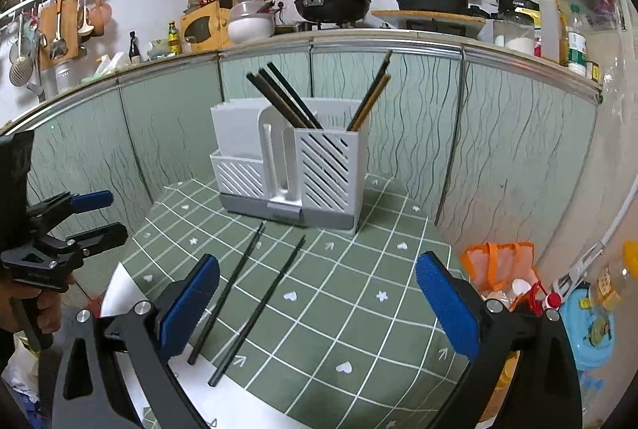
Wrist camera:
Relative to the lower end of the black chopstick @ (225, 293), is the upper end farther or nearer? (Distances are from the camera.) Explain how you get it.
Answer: Ends: upper (264, 222); lower (189, 364)
Axis, lower to upper (right, down, forward): x=0.20, y=-0.62, z=0.76
Result: farther
